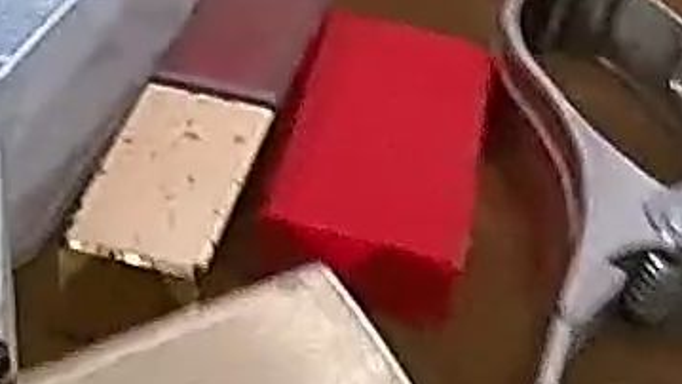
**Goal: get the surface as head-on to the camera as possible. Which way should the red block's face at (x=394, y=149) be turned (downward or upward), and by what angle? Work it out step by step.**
Normal (right, down, forward): [0.21, -0.69, -0.69]
Result: turn it downward by 47°

